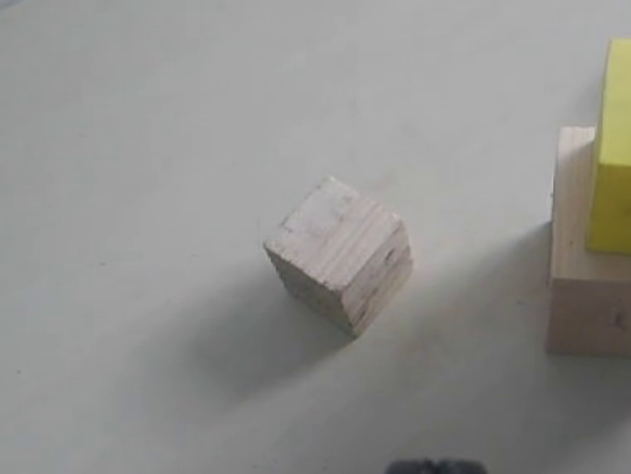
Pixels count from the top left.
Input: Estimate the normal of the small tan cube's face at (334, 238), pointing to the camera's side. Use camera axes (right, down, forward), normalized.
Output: (-0.21, -0.52, -0.83)
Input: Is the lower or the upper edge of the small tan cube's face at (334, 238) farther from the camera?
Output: Upper
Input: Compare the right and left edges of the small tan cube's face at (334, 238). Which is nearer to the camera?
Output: Right
